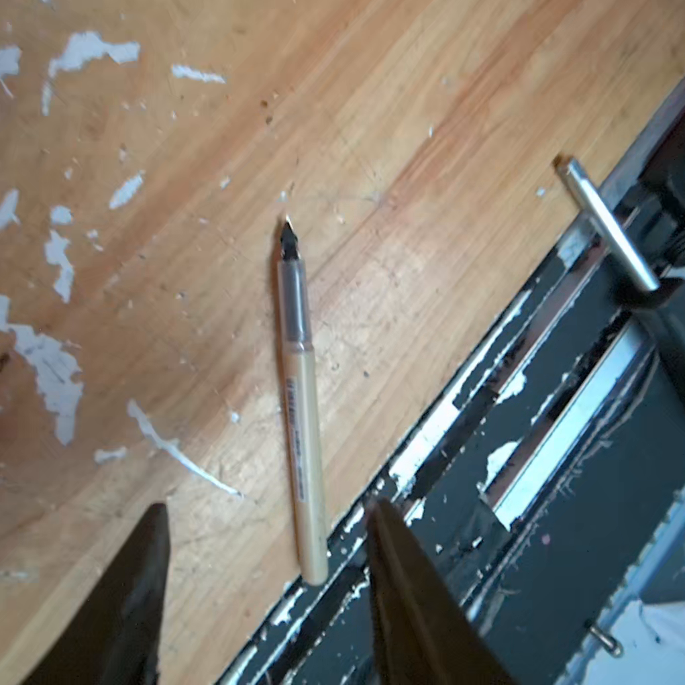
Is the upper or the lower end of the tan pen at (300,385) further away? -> Lower
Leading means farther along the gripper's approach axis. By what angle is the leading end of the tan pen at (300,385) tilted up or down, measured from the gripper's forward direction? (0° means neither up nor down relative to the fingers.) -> Up by 63°
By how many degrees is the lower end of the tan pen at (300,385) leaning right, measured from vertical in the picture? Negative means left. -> 5
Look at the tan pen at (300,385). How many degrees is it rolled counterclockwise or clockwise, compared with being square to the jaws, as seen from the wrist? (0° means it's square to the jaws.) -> Counterclockwise by 5°
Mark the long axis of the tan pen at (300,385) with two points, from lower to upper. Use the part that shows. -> (316,585) and (287,218)
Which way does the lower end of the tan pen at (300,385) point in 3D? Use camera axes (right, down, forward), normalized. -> [0.07, 0.98, 0.16]
